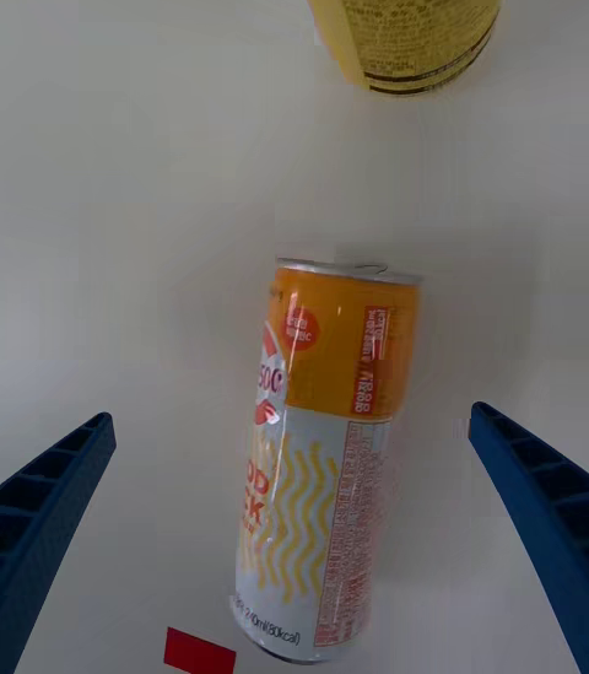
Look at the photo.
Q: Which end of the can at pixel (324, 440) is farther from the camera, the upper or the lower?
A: Lower
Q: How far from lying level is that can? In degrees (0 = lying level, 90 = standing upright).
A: 0 degrees
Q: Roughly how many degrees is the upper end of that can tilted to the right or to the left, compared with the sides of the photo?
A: Right by 7 degrees
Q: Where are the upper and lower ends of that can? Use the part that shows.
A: (347, 262) and (295, 662)
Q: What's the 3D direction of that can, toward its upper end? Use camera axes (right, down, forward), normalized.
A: x=0.12, y=-0.97, z=-0.19
